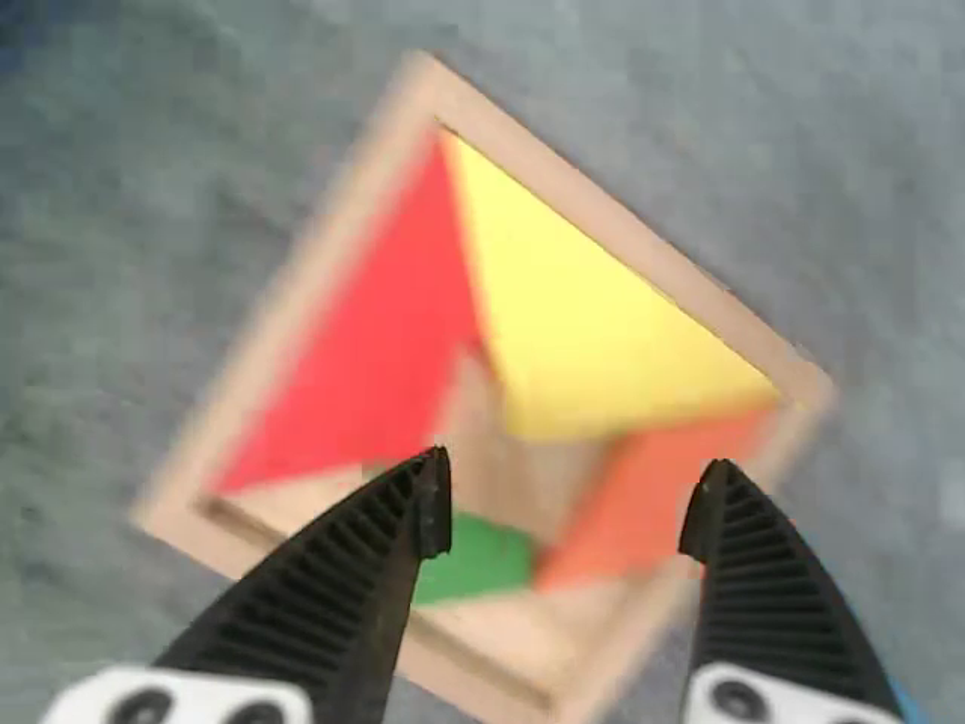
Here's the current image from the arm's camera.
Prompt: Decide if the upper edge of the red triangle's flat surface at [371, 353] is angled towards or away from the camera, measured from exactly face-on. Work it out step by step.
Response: Normal (right, down, forward): [0.11, 0.17, -0.98]
Result: towards the camera

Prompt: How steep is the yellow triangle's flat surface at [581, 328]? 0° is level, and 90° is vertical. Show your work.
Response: Normal (right, down, forward): [0.13, 0.15, -0.98]
Up: [0.13, 0.16, -0.98]
Result: 0 degrees

